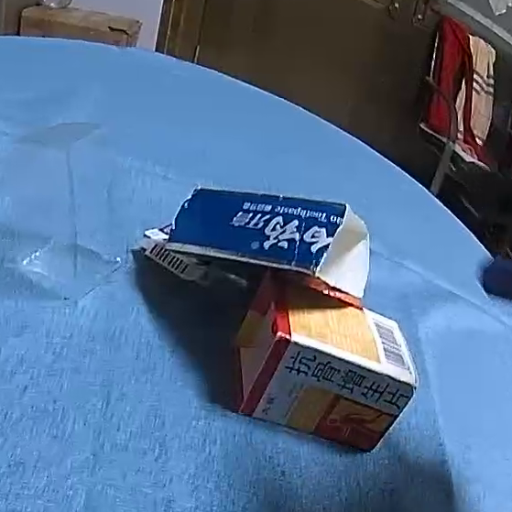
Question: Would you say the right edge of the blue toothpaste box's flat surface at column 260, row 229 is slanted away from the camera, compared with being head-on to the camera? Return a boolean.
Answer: False

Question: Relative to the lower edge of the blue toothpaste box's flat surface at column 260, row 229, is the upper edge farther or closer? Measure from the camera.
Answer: Farther.

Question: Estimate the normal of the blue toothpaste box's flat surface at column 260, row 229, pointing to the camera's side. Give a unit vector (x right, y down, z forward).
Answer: [-0.34, -0.67, -0.67]

